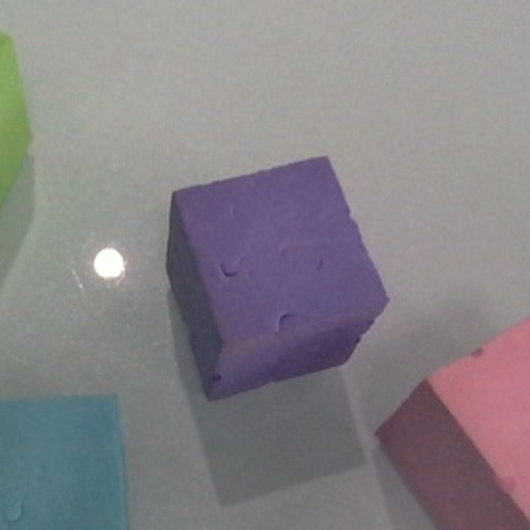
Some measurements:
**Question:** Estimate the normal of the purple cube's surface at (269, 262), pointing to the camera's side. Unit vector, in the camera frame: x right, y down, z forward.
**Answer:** (0.13, -0.43, -0.89)

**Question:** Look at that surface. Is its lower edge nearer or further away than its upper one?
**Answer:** nearer

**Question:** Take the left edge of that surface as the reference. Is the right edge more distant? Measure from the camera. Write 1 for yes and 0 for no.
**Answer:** 1

